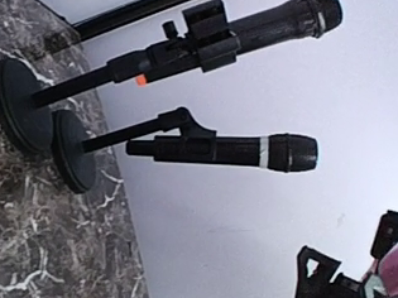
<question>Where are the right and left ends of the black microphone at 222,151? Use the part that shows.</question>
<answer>317,155 and 126,147</answer>
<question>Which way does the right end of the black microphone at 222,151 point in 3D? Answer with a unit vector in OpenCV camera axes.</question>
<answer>(1.00, 0.04, -0.08)</answer>
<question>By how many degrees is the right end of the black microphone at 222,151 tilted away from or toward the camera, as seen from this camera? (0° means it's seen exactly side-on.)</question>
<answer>Toward by 2°.</answer>
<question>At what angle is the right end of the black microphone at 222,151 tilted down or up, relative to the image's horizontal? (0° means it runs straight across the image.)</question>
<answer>Down by 2°.</answer>
